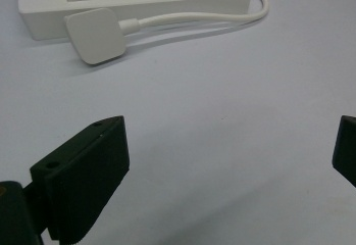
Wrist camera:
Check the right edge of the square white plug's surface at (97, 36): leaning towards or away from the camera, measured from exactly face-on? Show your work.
Normal (right, down, forward): (0.50, 0.37, -0.78)
Result: Away from the camera.
